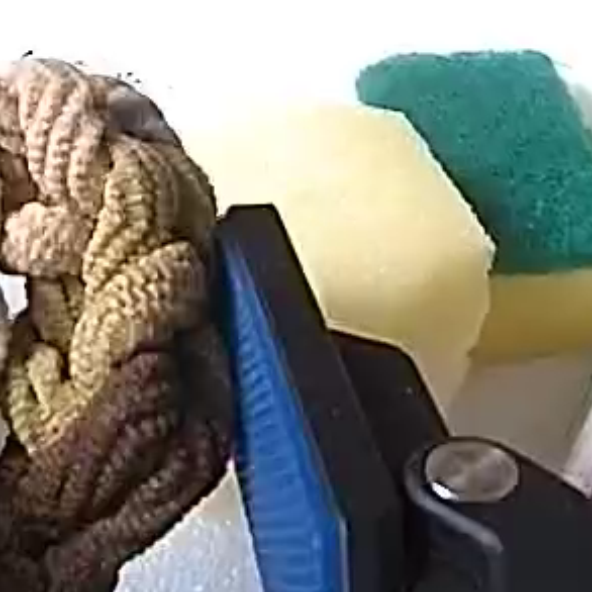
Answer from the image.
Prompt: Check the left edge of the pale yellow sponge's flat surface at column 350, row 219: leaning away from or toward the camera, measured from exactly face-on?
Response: toward the camera

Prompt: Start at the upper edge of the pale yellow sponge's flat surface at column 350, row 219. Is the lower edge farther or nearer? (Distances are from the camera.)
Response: nearer

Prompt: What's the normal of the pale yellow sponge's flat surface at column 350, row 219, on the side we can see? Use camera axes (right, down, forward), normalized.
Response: (0.11, -0.77, -0.63)

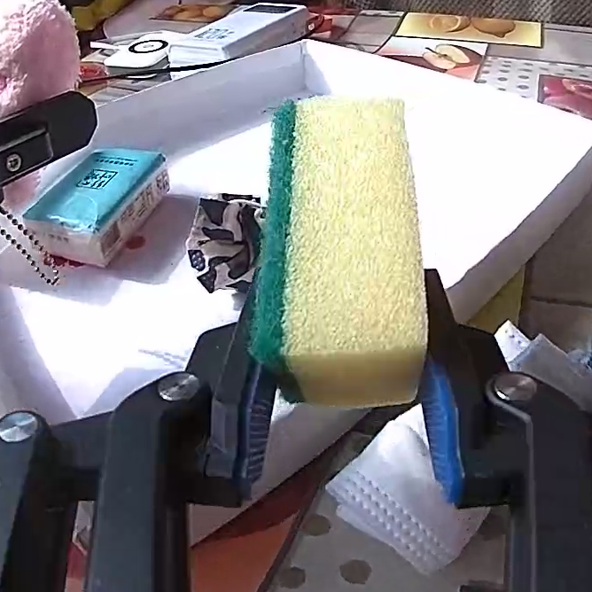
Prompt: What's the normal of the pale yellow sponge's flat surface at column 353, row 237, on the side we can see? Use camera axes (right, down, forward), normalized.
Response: (-0.10, -0.40, -0.91)

